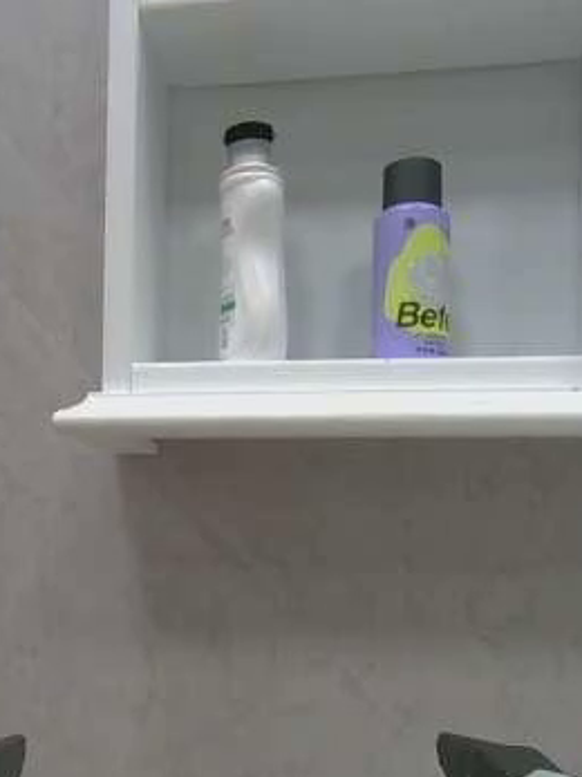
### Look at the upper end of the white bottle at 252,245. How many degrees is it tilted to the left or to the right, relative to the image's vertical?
2 degrees to the left

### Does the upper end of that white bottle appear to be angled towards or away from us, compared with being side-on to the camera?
away from us

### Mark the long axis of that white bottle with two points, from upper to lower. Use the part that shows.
248,122 and 256,360

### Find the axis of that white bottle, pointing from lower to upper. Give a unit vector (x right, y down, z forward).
x=-0.04, y=-0.98, z=0.20

